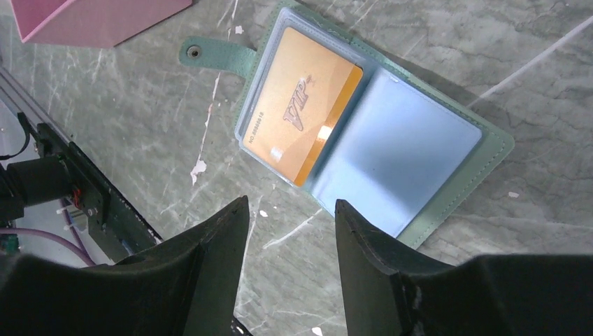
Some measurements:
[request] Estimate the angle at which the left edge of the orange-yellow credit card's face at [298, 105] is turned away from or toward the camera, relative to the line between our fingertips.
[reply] 28° away from the camera.
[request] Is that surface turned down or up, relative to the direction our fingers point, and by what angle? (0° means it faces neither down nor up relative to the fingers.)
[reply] 30° up.
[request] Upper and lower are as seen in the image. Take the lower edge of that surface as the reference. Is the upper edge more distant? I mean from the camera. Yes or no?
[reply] No.
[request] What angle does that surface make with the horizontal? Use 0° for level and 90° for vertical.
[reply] 6°.
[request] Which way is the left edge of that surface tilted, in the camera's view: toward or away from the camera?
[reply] Away from the camera.
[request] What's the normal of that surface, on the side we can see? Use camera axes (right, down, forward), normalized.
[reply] [-0.48, 0.30, -0.82]
